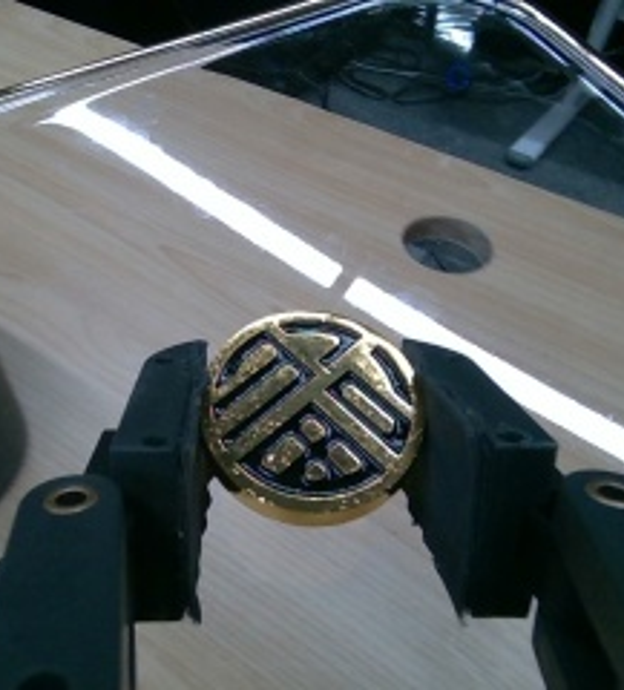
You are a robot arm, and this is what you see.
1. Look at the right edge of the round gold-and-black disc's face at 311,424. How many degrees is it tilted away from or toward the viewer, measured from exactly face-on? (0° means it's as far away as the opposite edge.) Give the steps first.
Normal (right, down, forward): (0.02, -0.46, -0.89)
Result: Away by 1°
